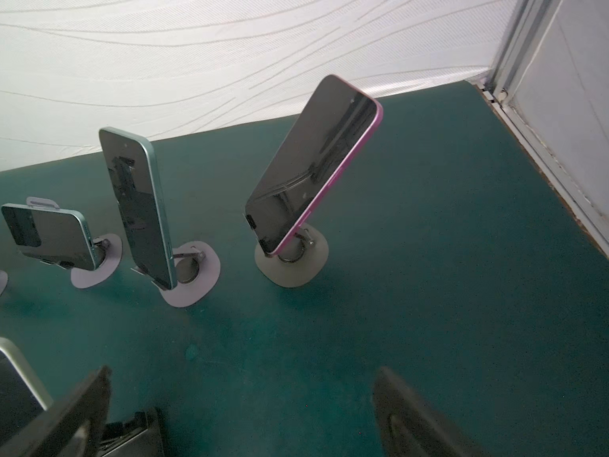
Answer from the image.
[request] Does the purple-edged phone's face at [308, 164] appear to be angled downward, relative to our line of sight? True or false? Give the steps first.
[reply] Normal (right, down, forward): x=-0.64, y=-0.12, z=-0.76
Result: false
